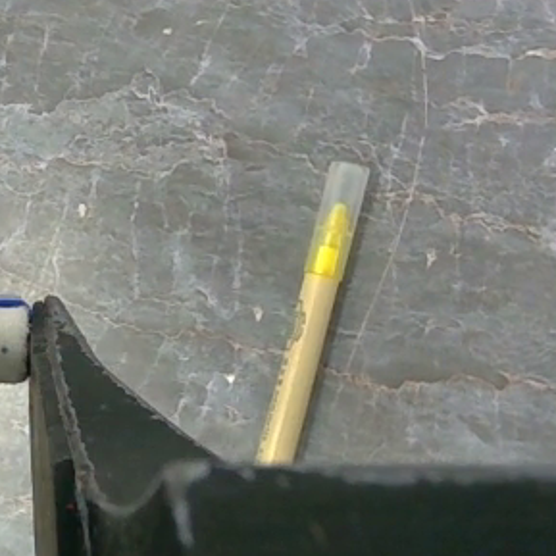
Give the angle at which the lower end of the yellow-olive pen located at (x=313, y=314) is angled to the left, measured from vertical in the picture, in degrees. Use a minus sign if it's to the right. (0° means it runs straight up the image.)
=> 15
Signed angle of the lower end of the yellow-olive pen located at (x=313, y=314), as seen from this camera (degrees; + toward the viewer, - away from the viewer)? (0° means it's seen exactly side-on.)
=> 4
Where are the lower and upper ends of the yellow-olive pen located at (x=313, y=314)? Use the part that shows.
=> (x=273, y=467) and (x=353, y=162)
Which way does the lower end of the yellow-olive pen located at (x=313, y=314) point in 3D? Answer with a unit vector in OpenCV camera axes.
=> (-0.25, 0.96, -0.10)
